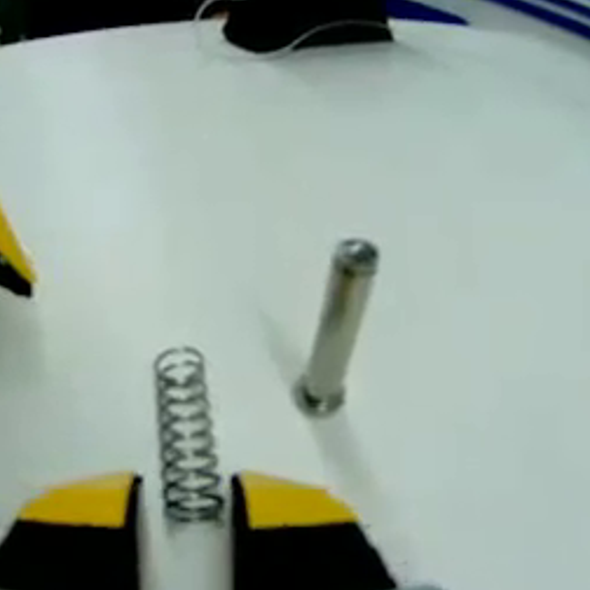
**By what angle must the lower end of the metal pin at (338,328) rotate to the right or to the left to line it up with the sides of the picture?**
turn it right by 15 deg

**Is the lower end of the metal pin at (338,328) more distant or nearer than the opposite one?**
more distant

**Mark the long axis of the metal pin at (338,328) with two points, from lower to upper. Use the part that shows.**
(313,414) and (359,240)

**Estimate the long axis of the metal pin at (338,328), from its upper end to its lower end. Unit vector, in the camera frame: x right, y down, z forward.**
(-0.12, 0.74, 0.66)

